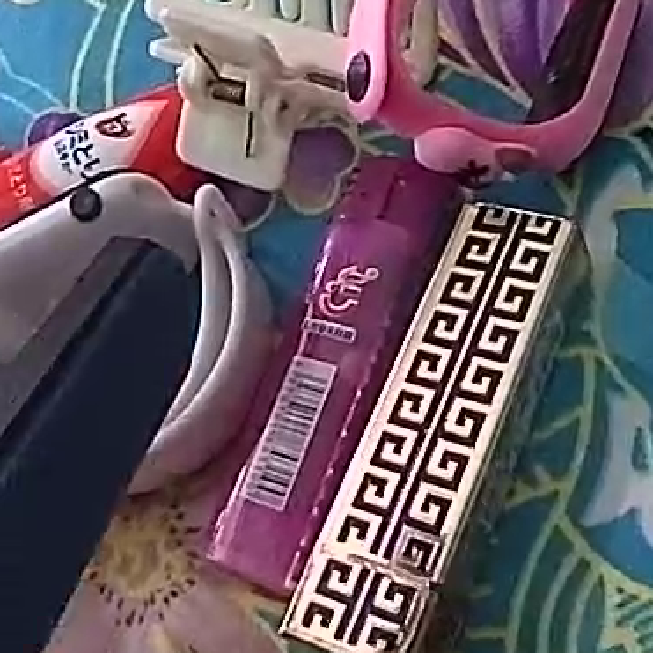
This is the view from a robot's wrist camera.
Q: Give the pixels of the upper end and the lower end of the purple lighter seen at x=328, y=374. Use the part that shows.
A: x=409, y=160 and x=252, y=587
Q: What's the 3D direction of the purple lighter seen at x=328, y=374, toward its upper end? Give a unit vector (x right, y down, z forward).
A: x=0.35, y=-0.89, z=0.30
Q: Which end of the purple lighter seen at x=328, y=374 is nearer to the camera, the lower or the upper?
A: lower
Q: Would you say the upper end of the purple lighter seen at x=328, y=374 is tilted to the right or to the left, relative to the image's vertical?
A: right
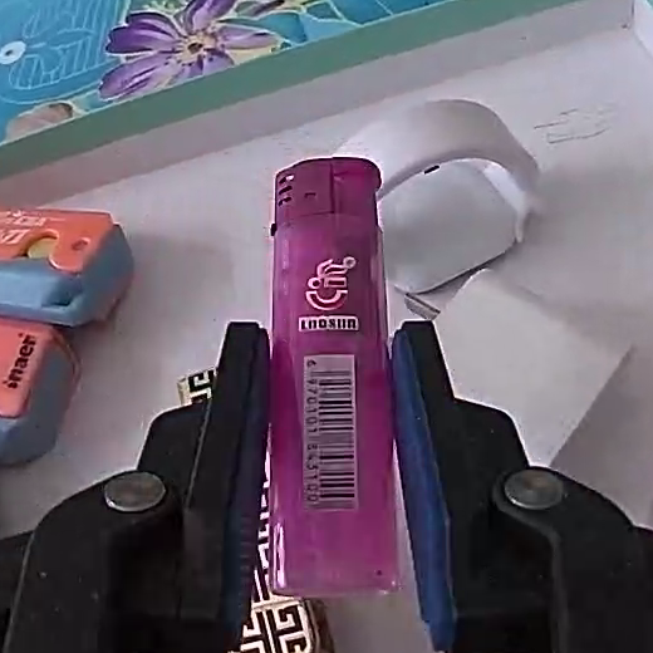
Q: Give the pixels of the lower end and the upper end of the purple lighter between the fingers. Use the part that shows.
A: x=331, y=597 and x=330, y=158
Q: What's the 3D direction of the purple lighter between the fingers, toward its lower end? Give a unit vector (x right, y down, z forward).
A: x=0.00, y=0.88, z=-0.47
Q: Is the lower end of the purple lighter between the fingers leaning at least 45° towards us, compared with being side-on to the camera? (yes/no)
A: no
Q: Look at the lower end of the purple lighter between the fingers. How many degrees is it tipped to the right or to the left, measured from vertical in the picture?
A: 0°
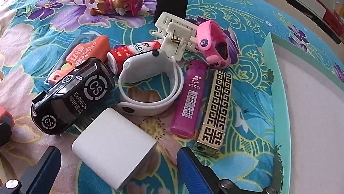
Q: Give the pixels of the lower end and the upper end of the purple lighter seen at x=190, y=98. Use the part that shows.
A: x=180, y=137 and x=198, y=59
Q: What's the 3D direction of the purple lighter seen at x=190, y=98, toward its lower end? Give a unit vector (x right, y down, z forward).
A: x=-0.26, y=0.78, z=-0.57
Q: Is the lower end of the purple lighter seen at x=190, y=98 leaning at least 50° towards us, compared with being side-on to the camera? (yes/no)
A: no
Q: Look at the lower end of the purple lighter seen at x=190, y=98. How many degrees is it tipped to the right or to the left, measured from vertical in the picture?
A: left by 14°
